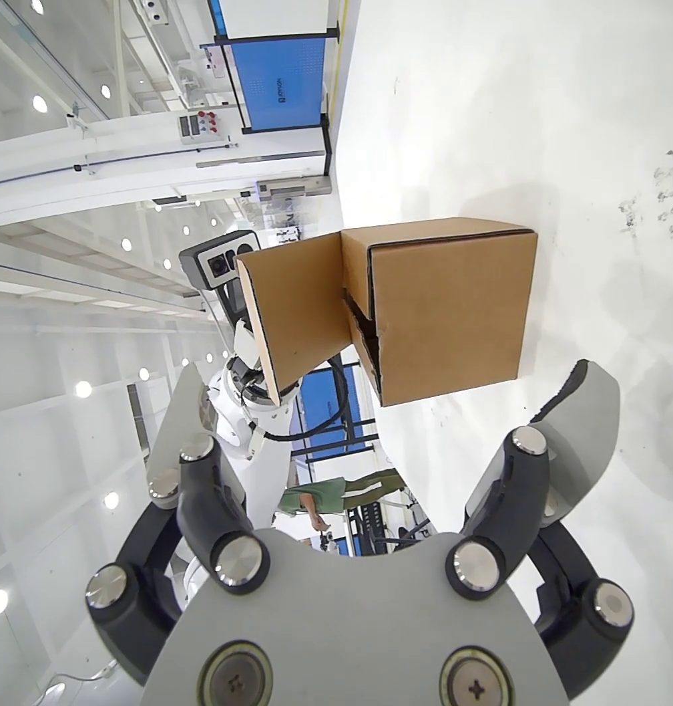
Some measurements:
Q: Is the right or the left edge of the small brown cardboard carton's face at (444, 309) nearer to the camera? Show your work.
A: Normal (right, down, forward): [0.17, 0.45, -0.88]
Result: left
